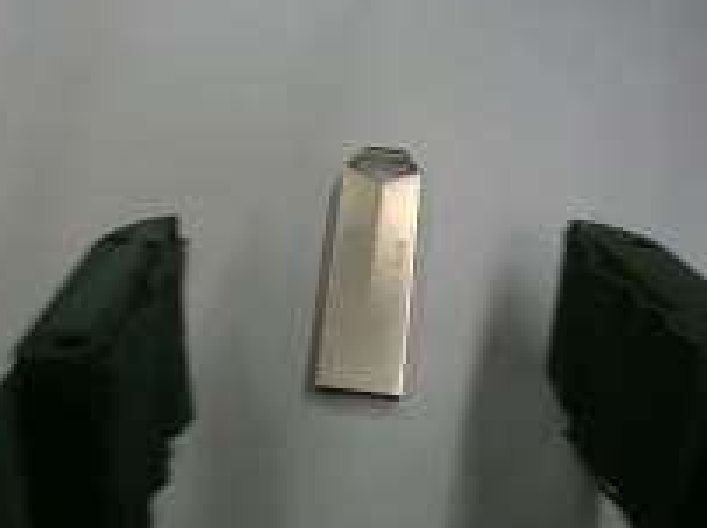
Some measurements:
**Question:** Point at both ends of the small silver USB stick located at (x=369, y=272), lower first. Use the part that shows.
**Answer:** (x=352, y=395) and (x=386, y=149)

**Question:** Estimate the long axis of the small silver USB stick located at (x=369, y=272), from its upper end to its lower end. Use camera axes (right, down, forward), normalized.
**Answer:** (-0.13, 0.92, -0.36)

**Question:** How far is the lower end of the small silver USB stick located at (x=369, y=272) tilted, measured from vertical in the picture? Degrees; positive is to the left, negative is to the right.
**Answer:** 8

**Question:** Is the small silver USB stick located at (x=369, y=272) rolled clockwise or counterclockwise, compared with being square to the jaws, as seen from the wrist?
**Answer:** CW.

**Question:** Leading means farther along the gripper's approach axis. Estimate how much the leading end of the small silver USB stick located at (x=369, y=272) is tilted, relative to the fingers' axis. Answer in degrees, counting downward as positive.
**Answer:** -51

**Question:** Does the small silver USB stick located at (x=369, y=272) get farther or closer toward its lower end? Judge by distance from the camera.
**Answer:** Closer.

